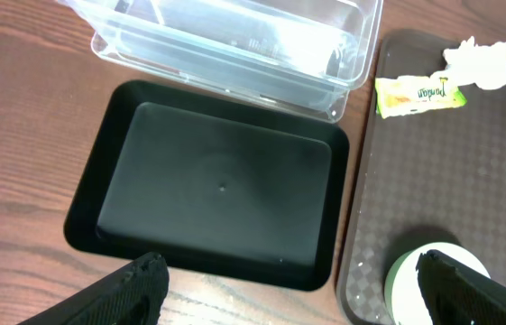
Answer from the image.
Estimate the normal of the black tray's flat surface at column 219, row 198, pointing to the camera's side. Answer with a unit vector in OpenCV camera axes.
(0.01, -0.22, -0.97)
